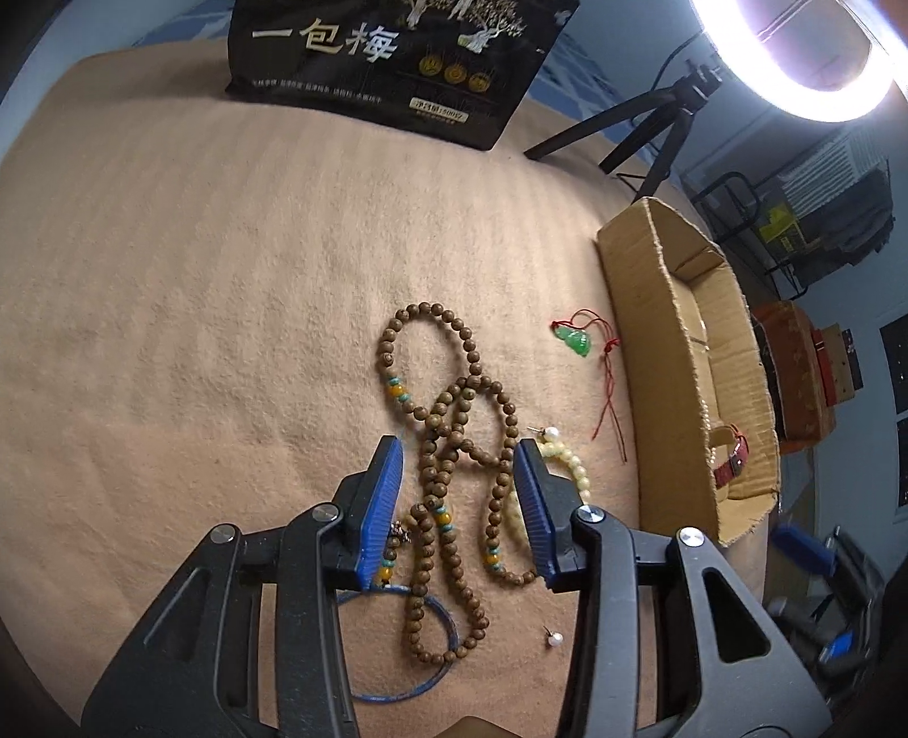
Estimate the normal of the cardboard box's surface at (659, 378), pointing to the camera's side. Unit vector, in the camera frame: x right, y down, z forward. [-0.98, -0.04, -0.21]
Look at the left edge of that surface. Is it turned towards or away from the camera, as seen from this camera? away from the camera
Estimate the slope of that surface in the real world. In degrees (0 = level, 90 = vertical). 79 degrees
